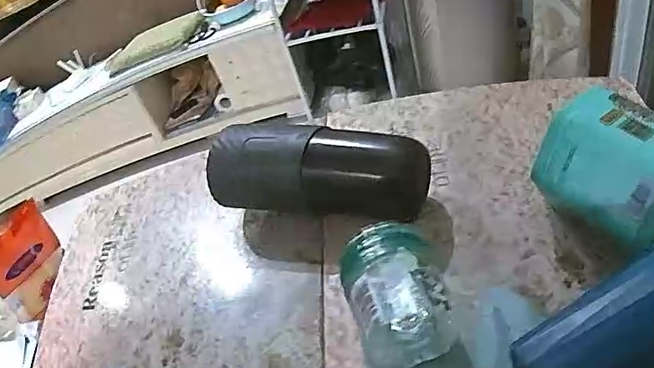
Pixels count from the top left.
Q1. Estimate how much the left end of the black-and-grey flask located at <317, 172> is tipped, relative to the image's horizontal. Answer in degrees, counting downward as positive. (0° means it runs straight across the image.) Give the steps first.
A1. Ends: left <206, 162>; right <429, 188>
Result: -7

